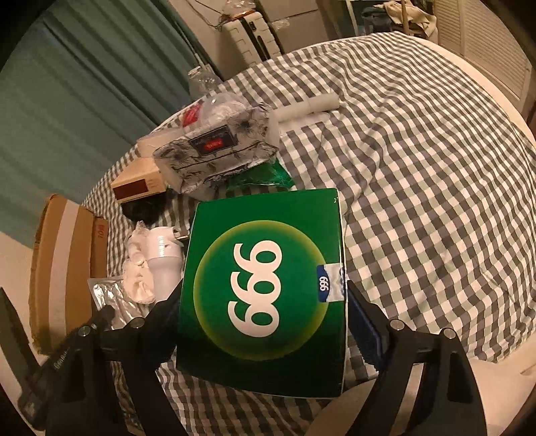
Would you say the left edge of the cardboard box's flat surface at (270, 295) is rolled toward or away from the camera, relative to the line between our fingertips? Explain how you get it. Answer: Normal (right, down, forward): (-0.19, -0.45, -0.87)
Line between the fingertips: (1.00, 0.00, 0.00)
Result: away from the camera
